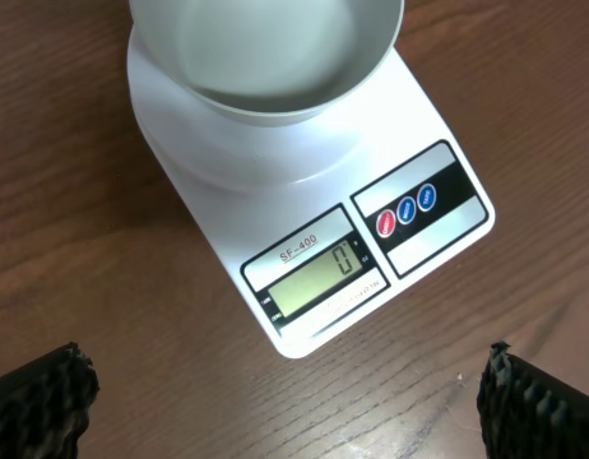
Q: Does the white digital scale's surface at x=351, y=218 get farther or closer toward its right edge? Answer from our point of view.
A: Farther
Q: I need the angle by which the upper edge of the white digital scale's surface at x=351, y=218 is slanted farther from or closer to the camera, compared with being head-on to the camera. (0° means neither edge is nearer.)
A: 5° farther
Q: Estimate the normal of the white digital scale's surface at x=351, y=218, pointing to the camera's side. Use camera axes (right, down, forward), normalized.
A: [0.13, -0.05, -0.99]
